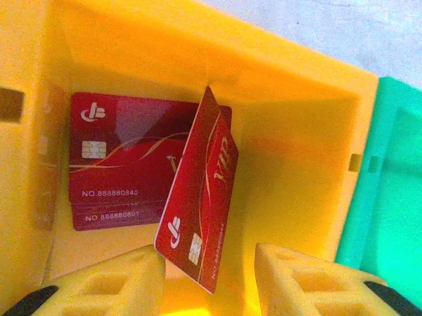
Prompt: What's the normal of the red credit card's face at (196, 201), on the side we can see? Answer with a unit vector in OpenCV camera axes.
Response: x=0.91, y=0.01, z=-0.41

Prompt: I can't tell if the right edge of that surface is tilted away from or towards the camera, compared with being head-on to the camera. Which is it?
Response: Away.

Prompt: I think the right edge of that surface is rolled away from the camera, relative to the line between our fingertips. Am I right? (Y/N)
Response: Y

